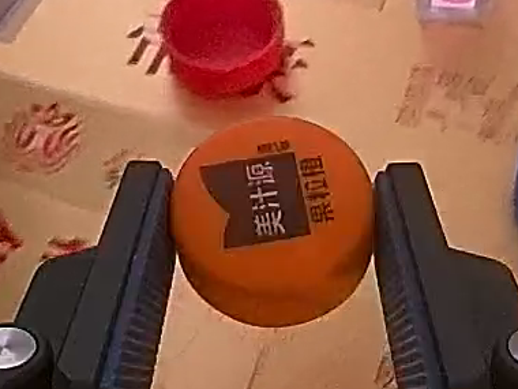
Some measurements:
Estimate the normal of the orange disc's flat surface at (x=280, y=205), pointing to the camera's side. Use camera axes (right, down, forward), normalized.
[-0.10, -0.45, -0.89]

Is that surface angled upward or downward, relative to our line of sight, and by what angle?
26° upward.

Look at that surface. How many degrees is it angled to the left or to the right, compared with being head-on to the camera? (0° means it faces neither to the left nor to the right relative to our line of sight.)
5° to the left.

